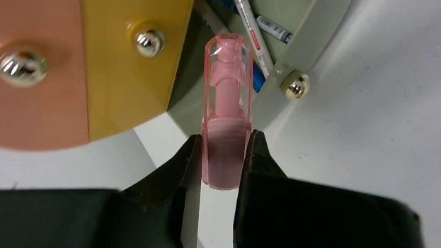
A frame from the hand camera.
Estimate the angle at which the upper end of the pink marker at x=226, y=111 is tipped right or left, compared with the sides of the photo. Right by 3°.
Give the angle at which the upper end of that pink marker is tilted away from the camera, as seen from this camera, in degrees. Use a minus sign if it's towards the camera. -21
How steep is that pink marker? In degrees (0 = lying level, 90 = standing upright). 9°.
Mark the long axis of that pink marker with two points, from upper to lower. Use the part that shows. x=230, y=33 and x=222, y=189
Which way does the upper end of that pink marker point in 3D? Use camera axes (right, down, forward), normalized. (0.04, -0.92, -0.38)
